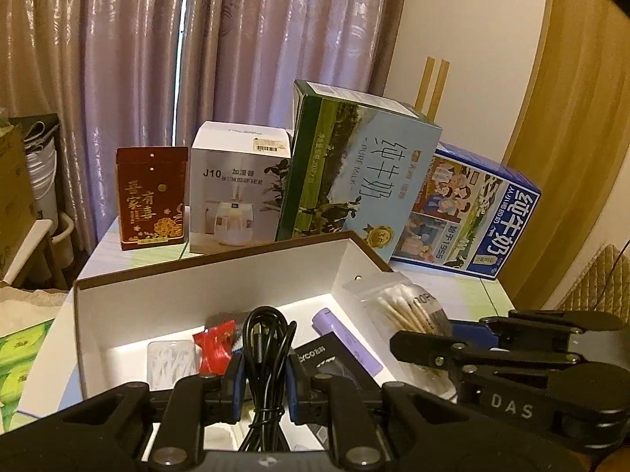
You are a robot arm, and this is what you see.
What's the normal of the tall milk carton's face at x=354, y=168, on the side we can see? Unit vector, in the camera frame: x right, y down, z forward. [0.14, 0.60, -0.79]
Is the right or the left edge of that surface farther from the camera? Right
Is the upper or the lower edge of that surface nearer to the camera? Upper
